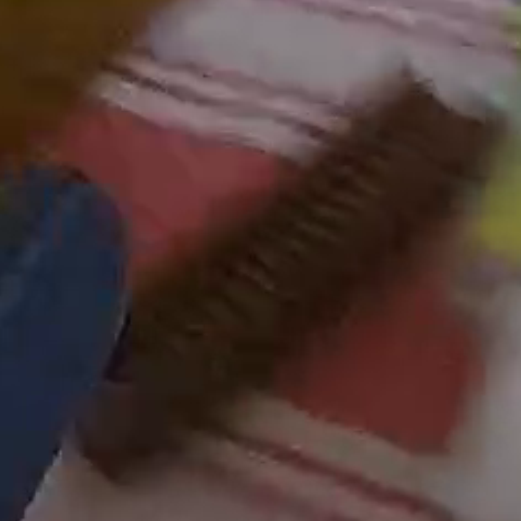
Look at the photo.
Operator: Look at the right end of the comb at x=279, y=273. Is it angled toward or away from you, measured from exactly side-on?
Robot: Away
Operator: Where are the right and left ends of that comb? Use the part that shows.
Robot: x=476, y=91 and x=82, y=452
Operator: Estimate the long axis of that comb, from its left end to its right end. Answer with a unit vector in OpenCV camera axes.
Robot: x=0.69, y=-0.63, z=0.36
